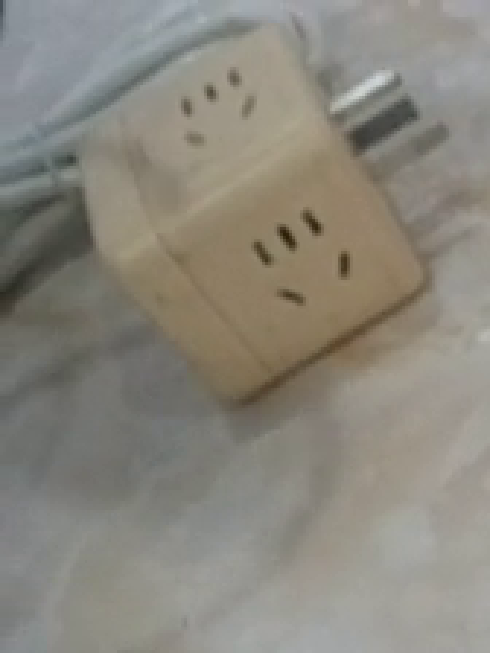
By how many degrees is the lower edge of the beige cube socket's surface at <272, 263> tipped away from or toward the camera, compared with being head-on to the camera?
away by 33°
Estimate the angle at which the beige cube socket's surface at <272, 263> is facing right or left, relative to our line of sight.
right by 14°
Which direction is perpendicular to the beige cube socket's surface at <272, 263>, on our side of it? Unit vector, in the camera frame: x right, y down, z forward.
x=0.20, y=0.56, z=-0.81
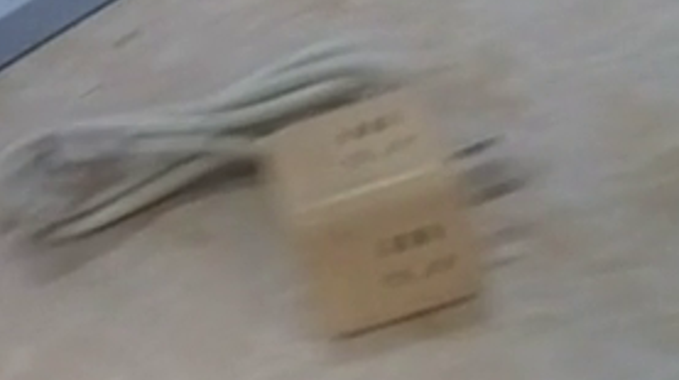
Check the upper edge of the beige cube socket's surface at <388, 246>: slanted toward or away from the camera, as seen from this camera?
toward
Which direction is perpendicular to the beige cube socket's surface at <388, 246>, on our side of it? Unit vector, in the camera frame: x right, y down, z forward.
x=0.19, y=0.57, z=-0.80
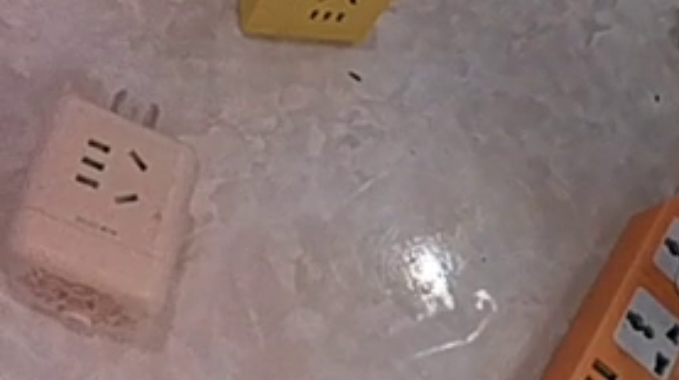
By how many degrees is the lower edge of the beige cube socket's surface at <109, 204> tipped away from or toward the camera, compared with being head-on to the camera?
toward by 20°
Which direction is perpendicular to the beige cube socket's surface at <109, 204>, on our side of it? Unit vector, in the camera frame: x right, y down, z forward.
x=0.37, y=-0.36, z=-0.86
